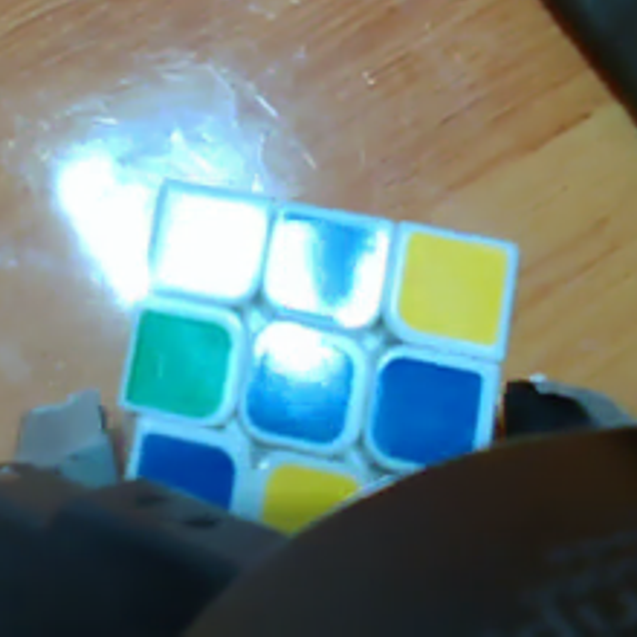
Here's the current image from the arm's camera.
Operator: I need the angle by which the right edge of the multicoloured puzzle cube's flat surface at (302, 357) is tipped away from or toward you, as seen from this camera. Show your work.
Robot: Normal (right, down, forward): [0.06, -0.05, -1.00]
Result: away from me by 3°
